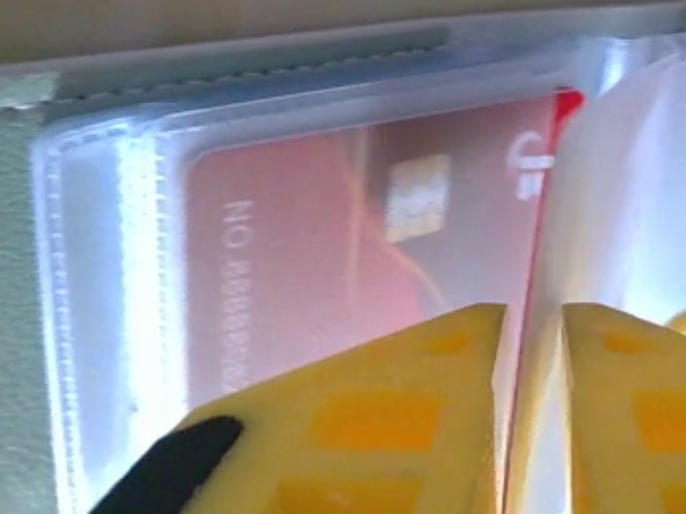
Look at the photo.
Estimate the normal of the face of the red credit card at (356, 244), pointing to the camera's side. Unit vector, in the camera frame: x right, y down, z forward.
[0.42, 0.50, -0.76]

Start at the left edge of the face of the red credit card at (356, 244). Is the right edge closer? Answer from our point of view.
no

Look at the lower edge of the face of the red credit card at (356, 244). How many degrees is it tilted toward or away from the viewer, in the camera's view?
away from the viewer by 33°

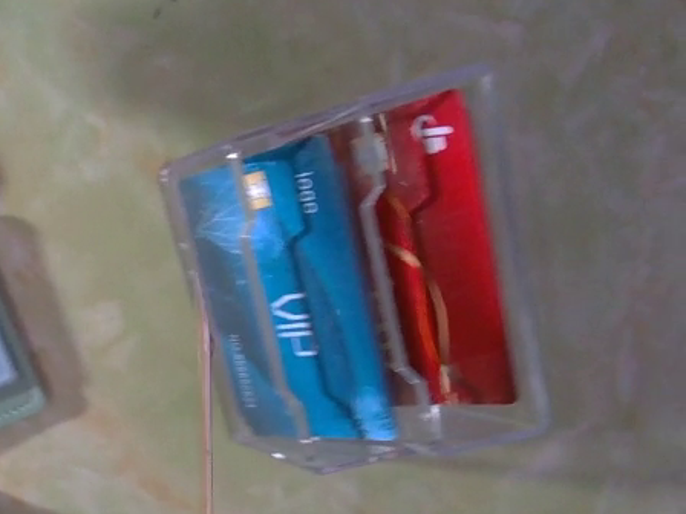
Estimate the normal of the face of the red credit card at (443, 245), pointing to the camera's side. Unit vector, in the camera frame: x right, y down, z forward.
[-0.33, 0.20, -0.92]

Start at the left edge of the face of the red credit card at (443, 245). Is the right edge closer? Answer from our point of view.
yes

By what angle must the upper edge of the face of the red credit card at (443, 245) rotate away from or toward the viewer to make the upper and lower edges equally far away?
turn it away from the viewer by 11°

